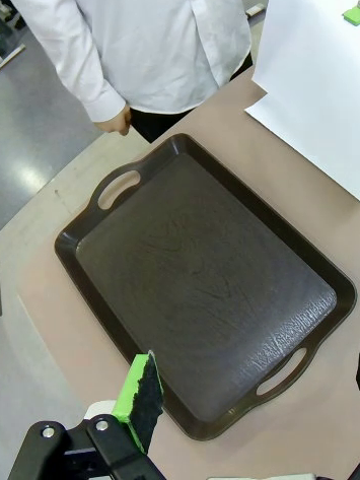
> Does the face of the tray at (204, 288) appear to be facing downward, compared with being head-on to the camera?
no
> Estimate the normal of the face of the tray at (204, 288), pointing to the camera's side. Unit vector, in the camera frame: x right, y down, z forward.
[-0.28, -0.35, -0.89]
